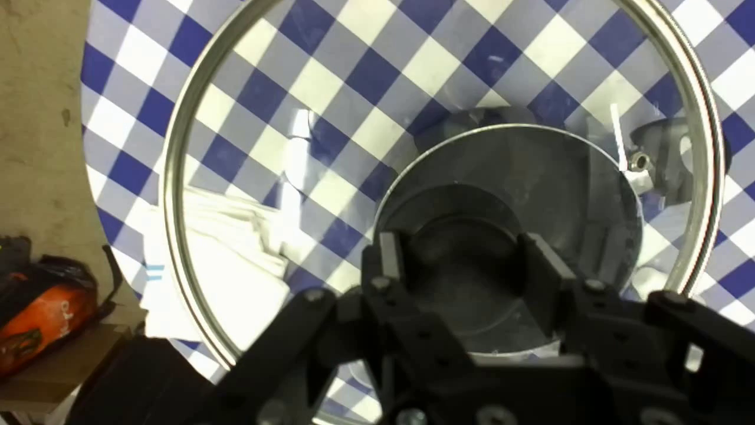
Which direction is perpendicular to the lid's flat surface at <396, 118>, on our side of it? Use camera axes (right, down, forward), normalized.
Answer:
x=-0.07, y=0.42, z=-0.91
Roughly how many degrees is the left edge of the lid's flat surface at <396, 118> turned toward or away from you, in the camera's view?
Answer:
Away by 2 degrees.
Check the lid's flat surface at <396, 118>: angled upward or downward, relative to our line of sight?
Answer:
Down.
